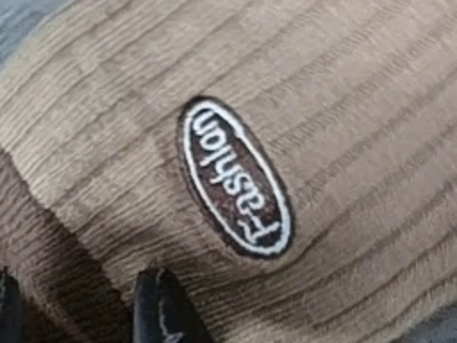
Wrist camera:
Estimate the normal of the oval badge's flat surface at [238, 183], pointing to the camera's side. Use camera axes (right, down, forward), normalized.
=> [-0.28, 0.13, -0.95]
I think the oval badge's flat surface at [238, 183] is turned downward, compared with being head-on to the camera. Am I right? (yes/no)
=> yes
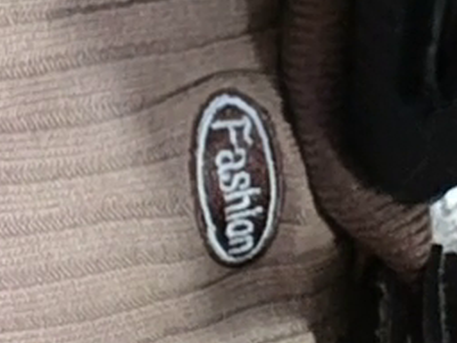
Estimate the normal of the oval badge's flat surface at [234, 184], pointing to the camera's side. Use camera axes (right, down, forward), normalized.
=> [0.37, 0.26, -0.89]
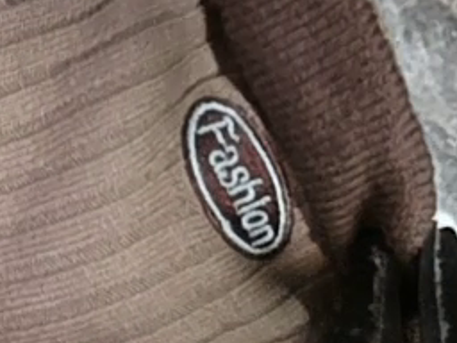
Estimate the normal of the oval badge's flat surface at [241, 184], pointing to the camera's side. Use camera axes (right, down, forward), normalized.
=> [0.32, 0.15, -0.93]
